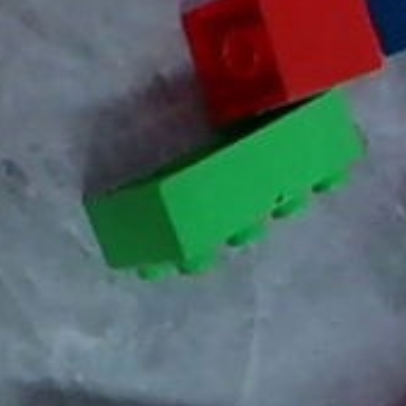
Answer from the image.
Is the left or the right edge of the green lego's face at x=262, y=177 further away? Right.
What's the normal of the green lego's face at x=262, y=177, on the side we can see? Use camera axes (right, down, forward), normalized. x=0.61, y=-0.09, z=-0.79
